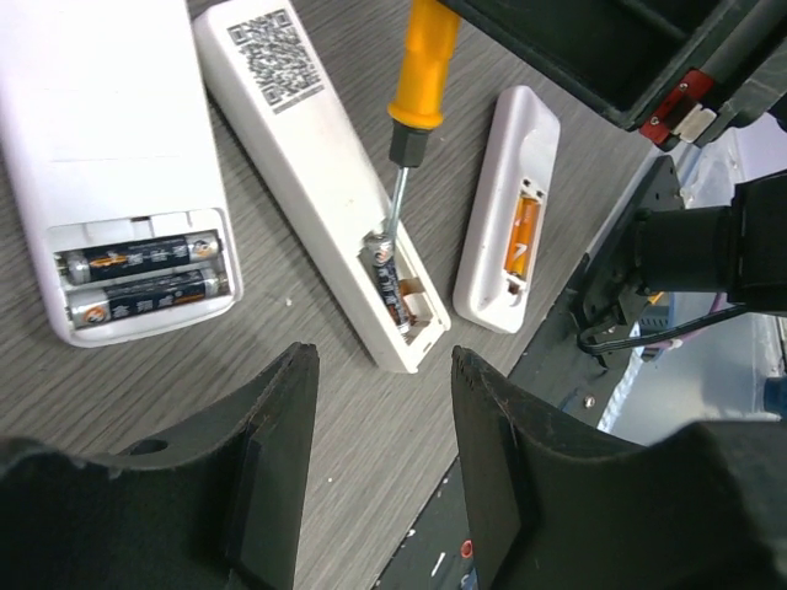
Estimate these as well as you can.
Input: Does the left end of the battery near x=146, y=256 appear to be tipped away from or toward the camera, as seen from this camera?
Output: toward the camera
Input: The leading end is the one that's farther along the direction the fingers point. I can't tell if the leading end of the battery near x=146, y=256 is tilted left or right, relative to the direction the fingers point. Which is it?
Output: right
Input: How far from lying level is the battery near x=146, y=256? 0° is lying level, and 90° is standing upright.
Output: 2°
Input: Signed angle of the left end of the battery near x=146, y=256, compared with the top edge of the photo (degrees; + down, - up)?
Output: 10
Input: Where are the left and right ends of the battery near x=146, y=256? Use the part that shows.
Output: x=62, y=271 and x=220, y=243
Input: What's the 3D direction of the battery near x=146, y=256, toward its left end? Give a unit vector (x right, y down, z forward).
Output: x=-0.71, y=0.24, z=-0.66
